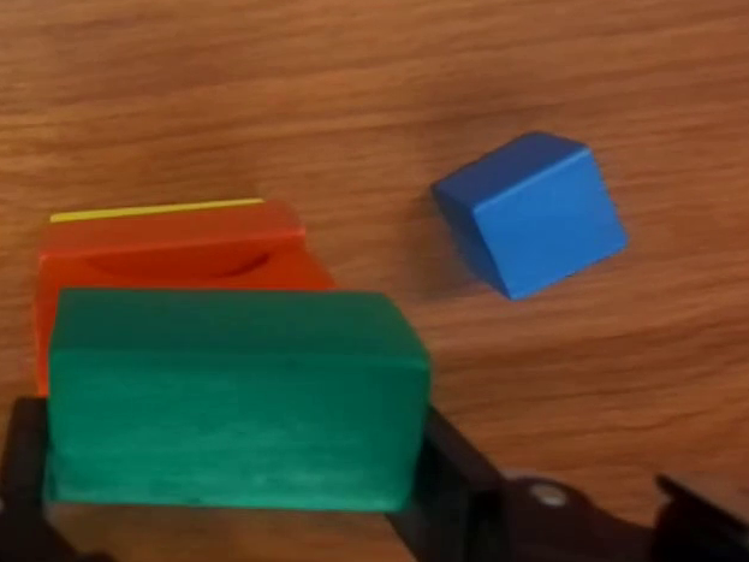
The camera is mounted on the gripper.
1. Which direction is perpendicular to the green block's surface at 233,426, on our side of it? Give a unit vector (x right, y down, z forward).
[0.22, 0.31, -0.92]
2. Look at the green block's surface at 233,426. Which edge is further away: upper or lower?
the lower edge
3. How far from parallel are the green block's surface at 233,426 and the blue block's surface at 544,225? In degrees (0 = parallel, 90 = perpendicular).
1 degree
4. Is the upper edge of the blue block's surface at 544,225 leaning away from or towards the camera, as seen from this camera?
towards the camera
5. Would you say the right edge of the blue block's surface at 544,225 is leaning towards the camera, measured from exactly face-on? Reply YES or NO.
NO
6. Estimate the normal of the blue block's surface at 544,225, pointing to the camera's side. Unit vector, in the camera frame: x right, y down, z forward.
[0.22, 0.29, -0.93]
